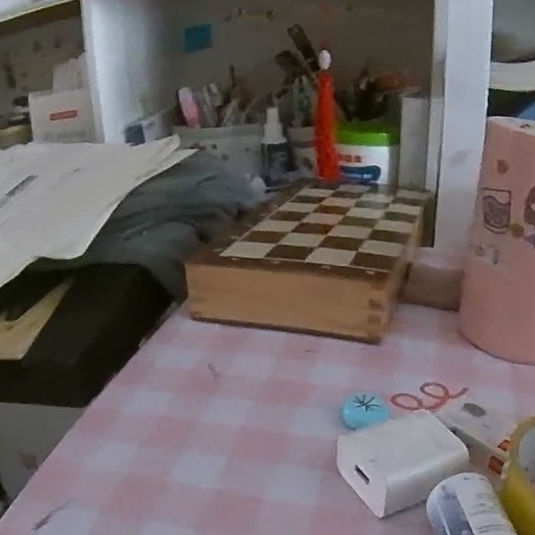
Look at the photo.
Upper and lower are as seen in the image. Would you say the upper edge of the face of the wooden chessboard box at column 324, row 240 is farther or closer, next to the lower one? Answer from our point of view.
Farther

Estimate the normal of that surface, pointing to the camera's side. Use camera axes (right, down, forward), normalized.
[-0.04, -0.93, -0.37]

